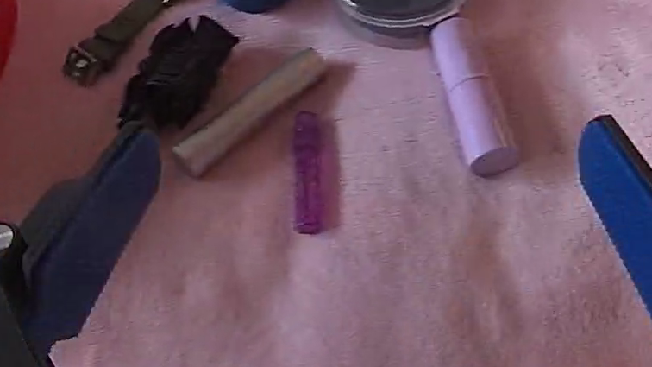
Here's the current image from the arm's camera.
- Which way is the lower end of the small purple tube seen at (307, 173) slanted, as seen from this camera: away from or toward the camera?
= toward the camera
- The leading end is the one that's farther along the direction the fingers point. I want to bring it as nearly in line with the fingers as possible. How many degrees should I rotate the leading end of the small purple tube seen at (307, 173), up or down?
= turn it down by 23°
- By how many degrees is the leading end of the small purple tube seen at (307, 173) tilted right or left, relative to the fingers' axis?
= left by 5°
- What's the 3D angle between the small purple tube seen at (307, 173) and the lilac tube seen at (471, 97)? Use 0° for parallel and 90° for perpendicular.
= 6°
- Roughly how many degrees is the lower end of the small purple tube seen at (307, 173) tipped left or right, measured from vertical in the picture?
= right by 1°
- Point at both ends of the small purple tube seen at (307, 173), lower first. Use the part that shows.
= (309, 234) and (307, 111)
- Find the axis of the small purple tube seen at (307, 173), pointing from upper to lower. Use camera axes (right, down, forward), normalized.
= [0.03, 0.87, -0.50]
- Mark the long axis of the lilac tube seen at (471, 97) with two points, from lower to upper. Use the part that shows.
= (499, 173) and (443, 21)
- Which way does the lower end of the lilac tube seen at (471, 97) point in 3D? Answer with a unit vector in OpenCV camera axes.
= [0.12, 0.88, -0.46]
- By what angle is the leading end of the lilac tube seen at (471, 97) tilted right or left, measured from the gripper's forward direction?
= left by 11°
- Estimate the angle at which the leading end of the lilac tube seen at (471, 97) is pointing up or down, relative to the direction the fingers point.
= up by 25°
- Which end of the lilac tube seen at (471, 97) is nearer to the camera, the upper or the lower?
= the lower end
